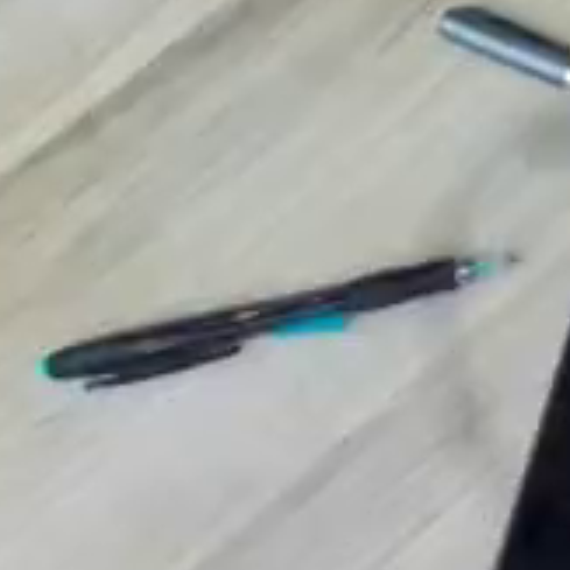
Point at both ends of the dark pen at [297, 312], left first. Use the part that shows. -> [47, 378] and [511, 256]
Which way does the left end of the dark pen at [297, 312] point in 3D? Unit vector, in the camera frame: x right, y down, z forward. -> [-0.90, 0.23, 0.36]
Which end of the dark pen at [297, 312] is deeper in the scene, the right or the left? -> Left
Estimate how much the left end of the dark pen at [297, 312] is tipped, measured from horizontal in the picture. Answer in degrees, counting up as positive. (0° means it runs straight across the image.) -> -15
